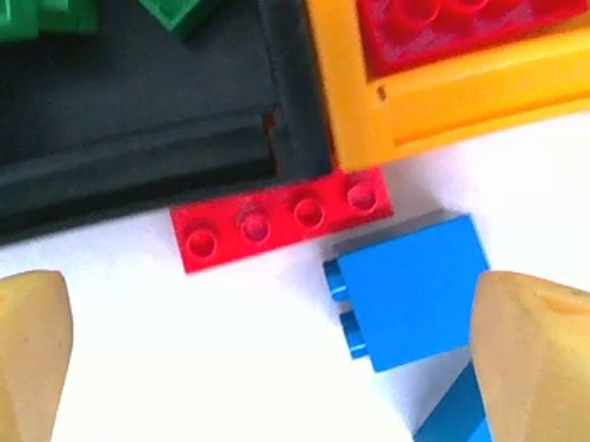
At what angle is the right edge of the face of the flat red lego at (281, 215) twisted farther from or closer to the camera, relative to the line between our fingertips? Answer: Closer by 3 deg
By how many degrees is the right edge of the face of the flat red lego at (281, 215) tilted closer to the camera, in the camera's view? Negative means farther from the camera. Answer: 2
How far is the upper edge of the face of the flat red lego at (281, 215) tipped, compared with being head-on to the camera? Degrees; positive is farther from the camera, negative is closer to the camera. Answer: -6
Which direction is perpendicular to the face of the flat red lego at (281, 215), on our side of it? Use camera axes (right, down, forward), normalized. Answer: [-0.02, 0.11, -0.99]
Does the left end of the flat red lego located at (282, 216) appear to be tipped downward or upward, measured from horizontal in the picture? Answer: Down
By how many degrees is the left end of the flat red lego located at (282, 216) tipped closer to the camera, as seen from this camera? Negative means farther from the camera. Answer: -4
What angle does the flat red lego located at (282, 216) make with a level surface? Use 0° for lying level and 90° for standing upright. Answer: 1 deg
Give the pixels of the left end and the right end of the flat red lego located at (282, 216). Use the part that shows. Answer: (175, 246) and (387, 187)
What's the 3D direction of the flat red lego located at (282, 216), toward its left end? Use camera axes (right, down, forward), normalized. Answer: [-0.96, 0.27, 0.05]
